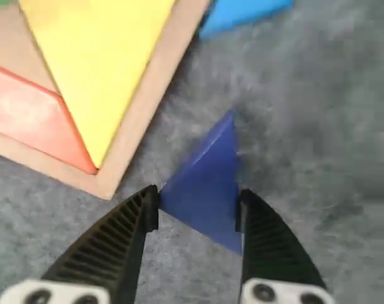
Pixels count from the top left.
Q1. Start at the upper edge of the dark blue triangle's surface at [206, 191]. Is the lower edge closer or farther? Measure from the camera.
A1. farther

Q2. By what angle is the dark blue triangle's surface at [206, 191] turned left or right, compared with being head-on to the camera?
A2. right by 3 degrees

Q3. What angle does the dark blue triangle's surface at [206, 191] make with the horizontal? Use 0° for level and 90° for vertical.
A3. 8 degrees

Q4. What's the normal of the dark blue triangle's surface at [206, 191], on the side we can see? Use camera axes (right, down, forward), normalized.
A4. x=0.00, y=0.47, z=-0.88

